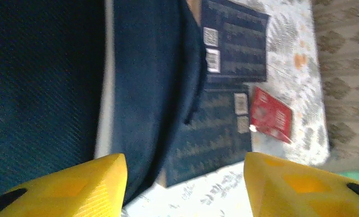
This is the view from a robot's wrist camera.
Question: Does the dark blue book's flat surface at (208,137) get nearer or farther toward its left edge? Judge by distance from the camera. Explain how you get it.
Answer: Normal (right, down, forward): x=0.62, y=0.01, z=-0.78
Result: nearer

